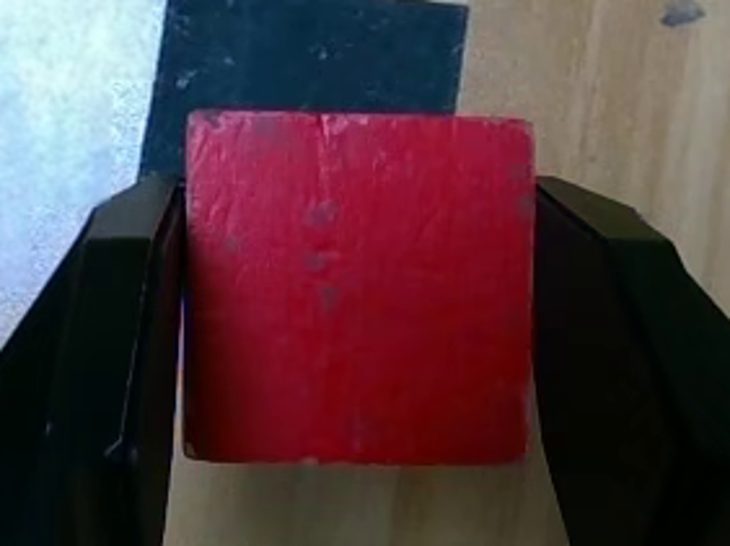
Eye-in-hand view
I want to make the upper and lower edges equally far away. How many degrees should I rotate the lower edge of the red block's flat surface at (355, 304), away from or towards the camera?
turn it towards the camera by 4°
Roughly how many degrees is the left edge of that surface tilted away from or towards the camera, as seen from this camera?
towards the camera by 6°
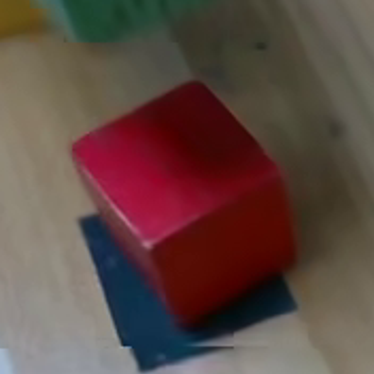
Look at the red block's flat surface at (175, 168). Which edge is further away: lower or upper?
the upper edge
